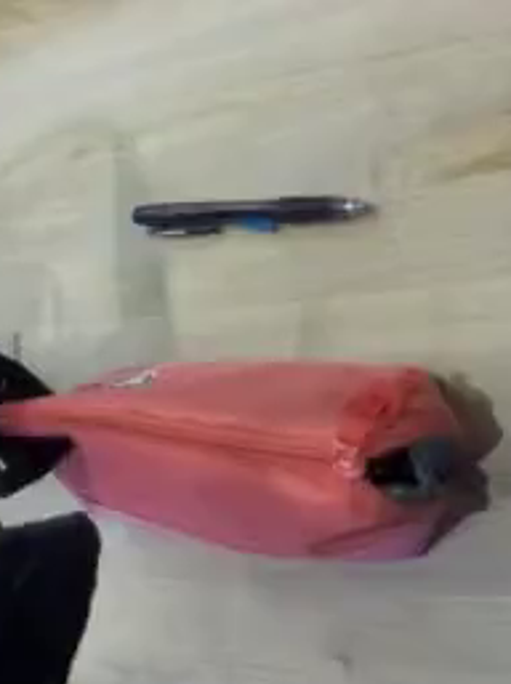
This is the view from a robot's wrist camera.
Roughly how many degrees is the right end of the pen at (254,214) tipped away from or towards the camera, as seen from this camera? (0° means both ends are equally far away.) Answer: towards by 39 degrees
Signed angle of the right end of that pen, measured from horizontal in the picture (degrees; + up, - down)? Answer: 3
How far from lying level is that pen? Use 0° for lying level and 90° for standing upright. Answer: 0 degrees
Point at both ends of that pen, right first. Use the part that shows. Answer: (373,207) and (134,221)
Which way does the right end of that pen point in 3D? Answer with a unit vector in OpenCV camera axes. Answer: (0.79, 0.03, -0.62)
